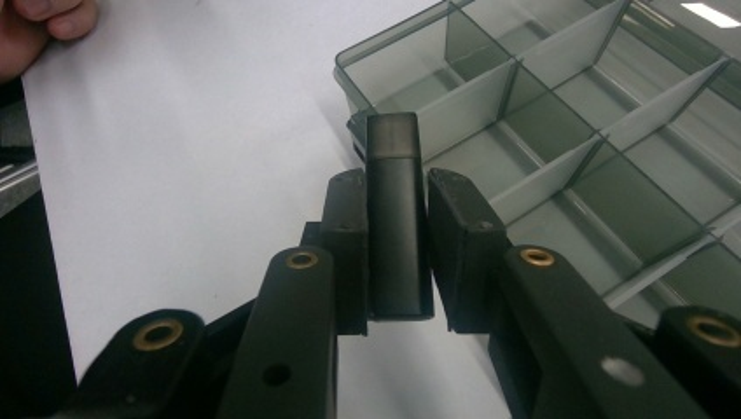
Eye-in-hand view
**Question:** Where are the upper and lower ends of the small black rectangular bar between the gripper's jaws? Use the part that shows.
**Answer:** (x=389, y=114) and (x=403, y=320)

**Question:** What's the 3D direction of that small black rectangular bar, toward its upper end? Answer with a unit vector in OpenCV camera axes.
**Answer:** (-0.04, -0.94, 0.33)

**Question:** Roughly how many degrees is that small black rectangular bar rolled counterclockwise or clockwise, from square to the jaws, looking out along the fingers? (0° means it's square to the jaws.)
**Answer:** Counterclockwise by 3°

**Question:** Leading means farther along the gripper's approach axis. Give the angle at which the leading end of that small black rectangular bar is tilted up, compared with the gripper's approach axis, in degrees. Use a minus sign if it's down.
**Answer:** 53

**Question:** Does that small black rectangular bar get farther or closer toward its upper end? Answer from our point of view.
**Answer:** Farther

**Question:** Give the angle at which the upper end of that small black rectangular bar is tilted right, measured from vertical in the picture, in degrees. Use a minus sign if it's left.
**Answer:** -4

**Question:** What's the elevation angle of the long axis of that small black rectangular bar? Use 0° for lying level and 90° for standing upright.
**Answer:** 5°

